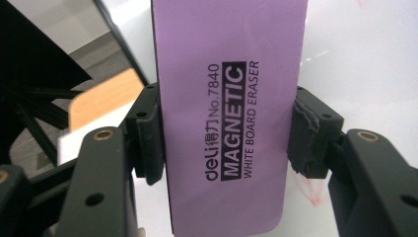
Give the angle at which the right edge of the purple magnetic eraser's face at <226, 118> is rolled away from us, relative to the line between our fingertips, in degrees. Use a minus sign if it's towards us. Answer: 7
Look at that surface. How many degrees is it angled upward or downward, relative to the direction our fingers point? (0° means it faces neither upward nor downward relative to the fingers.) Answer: 1° downward
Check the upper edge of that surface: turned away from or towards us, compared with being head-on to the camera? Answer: towards us
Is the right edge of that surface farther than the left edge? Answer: yep
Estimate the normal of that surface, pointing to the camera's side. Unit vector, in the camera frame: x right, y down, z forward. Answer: [0.13, 0.31, -0.94]
